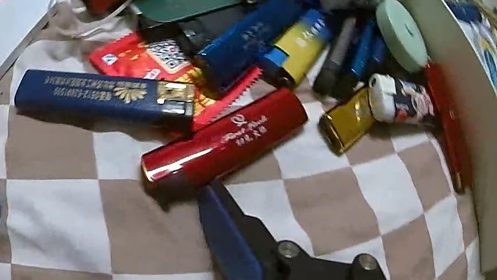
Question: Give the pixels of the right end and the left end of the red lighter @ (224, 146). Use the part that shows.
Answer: (300, 100) and (145, 187)

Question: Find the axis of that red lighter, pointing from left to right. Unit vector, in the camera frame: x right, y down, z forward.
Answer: x=0.76, y=-0.43, z=0.49

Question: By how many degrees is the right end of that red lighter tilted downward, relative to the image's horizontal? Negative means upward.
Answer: -29

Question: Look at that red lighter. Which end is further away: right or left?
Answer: Right.

